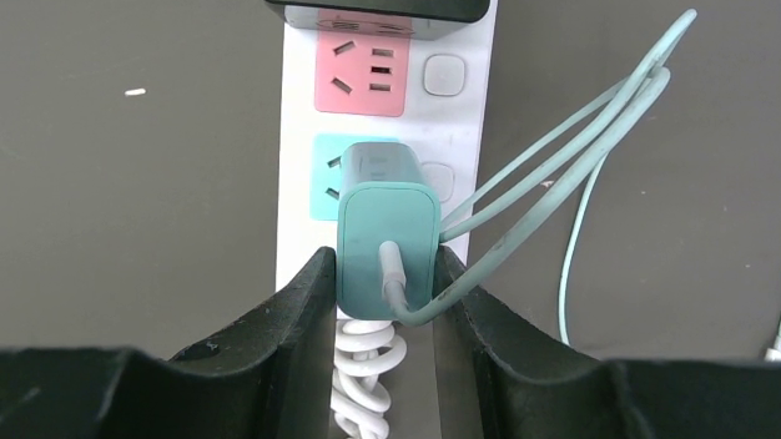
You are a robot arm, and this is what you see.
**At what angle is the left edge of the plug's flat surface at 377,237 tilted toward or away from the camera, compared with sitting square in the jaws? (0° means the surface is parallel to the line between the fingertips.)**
toward the camera by 2°

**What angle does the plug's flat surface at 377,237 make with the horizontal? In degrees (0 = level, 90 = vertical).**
6°

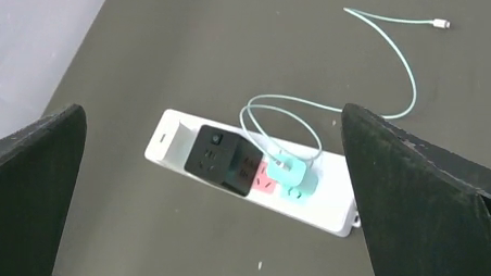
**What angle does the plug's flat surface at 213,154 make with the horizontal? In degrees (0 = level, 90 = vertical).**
3°

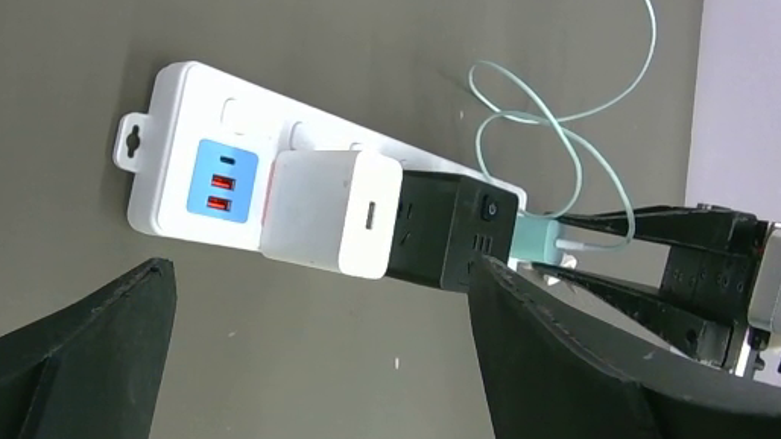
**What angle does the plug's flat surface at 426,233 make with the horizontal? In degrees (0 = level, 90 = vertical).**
87°

